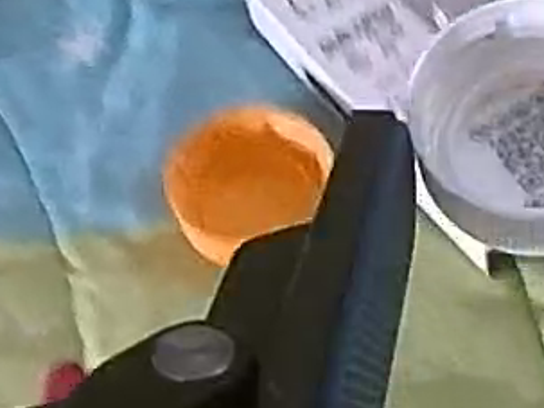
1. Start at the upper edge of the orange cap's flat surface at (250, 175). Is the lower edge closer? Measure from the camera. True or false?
True
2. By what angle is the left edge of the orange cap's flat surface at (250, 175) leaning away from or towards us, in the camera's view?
Towards by 4°
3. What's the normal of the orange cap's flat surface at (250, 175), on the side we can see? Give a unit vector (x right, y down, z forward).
x=0.08, y=-0.39, z=-0.92
